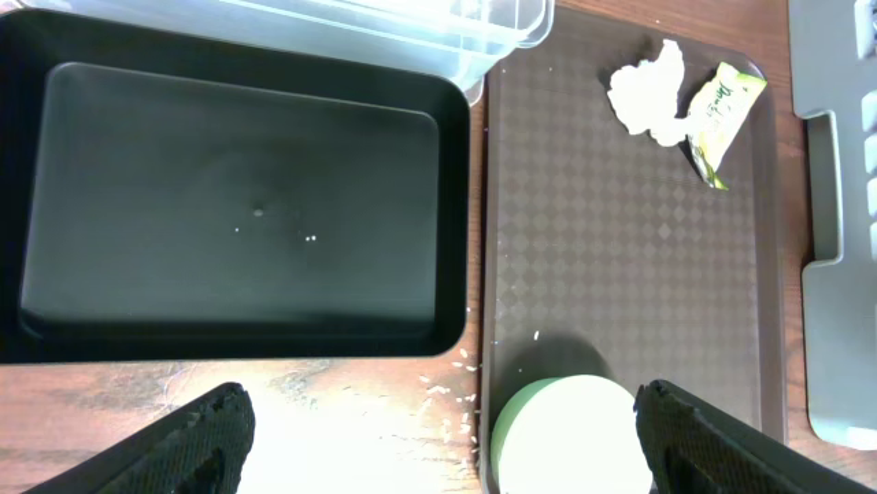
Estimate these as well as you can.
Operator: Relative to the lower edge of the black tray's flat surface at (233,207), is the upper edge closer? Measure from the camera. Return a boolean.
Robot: false
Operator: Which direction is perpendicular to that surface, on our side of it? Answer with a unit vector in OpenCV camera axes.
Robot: (0.29, -0.08, -0.95)
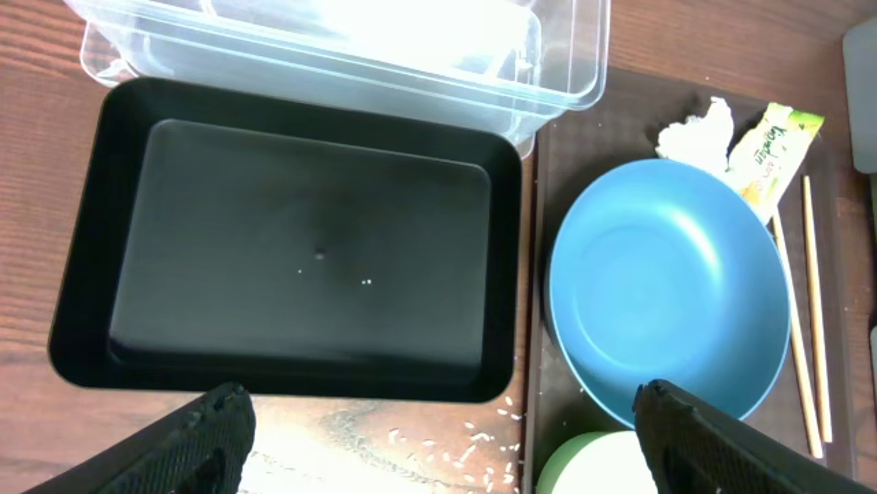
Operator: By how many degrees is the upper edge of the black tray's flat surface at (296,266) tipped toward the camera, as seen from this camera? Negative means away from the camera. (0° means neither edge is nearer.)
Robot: -6
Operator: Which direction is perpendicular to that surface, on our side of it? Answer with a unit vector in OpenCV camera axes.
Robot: (0.21, -0.16, -0.97)
